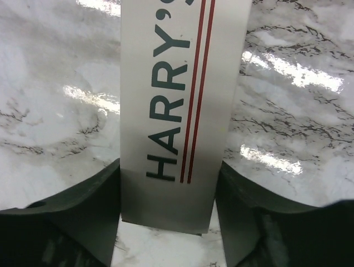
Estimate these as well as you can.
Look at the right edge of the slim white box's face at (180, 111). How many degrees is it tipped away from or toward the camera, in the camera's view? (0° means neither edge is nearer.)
5° toward the camera.
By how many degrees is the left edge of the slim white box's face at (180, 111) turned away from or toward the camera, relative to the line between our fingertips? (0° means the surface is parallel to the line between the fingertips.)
6° away from the camera.
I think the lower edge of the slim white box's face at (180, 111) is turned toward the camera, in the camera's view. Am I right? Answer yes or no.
No.
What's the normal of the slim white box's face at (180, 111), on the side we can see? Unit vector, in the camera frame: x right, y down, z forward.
(-0.10, 0.31, -0.94)
